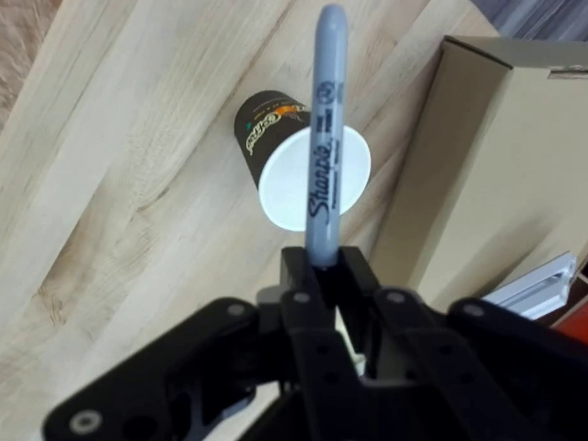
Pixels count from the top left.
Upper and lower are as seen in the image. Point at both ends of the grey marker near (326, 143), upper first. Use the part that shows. (331, 4) and (321, 267)
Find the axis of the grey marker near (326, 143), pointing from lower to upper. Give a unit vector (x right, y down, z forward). x=0.03, y=-0.99, z=-0.16
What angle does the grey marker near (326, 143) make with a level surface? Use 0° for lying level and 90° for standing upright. 27 degrees
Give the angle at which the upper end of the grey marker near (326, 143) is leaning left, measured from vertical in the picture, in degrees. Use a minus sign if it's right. -2
